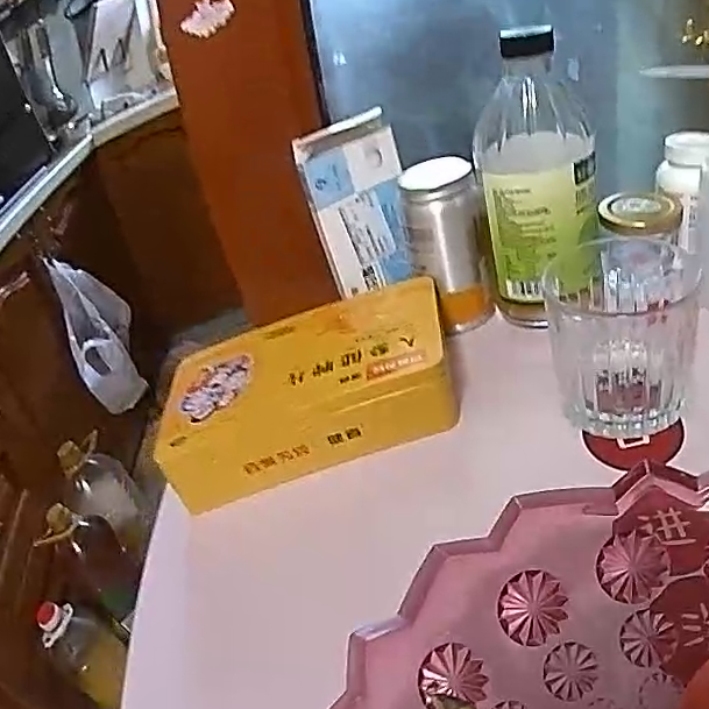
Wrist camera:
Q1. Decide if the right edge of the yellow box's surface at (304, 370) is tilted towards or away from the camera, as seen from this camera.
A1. Towards

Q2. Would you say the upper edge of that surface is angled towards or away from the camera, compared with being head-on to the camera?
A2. Away

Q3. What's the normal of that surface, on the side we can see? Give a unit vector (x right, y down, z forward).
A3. x=-0.30, y=-0.78, z=-0.56

